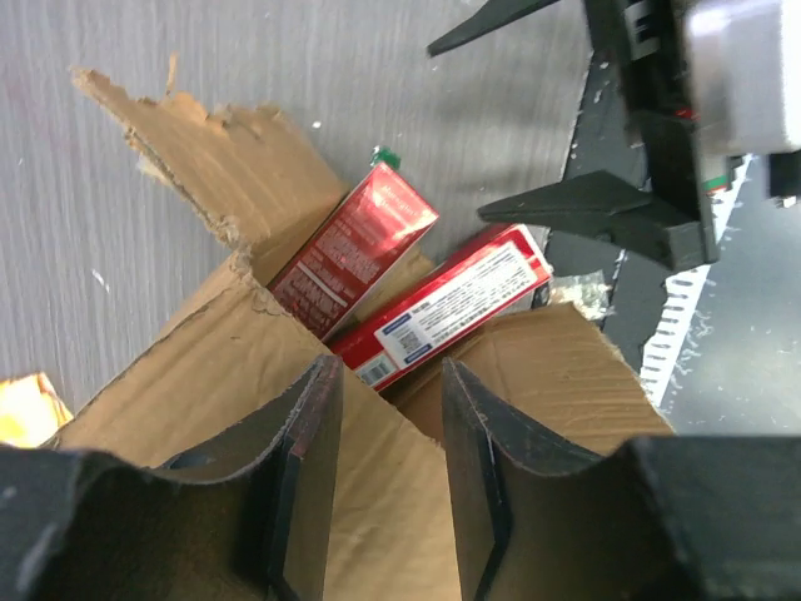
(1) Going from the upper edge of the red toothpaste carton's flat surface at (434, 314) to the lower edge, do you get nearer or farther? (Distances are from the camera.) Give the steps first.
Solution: Normal (right, down, forward): (-0.06, 0.24, -0.97)
Result: Farther
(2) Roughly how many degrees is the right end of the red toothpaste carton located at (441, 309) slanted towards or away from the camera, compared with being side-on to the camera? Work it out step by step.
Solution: Ends: right (536, 241); left (349, 375)
Axis, left to right (right, down, forward): (0.79, -0.58, -0.18)
Result: 7 degrees towards the camera
